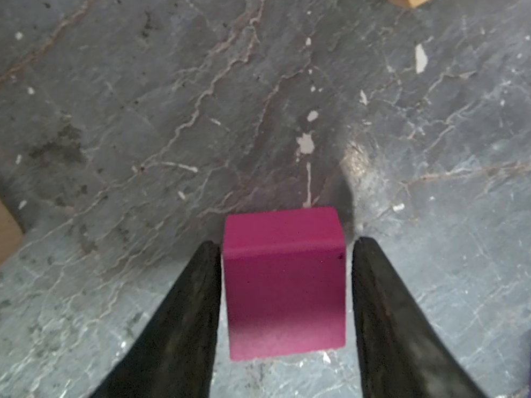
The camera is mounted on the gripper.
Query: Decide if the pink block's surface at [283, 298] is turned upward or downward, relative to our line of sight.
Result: Down
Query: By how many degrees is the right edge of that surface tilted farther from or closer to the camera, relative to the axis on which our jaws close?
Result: Farther by 4 deg
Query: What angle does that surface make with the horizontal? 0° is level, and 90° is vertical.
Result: 2 deg
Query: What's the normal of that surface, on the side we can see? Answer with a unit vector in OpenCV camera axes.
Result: x=0.03, y=0.50, z=-0.86
